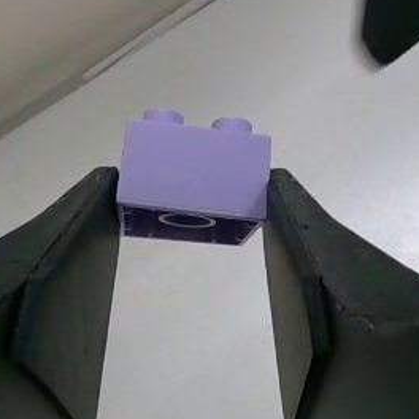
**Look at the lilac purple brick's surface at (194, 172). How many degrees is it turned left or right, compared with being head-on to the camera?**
3 degrees right

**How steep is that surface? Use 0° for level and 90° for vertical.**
25 degrees

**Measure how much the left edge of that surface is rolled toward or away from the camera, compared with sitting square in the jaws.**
5 degrees toward

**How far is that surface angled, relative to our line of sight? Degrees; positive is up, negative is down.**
10

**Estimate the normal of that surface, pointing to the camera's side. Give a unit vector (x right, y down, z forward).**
[0.08, -0.11, -0.99]

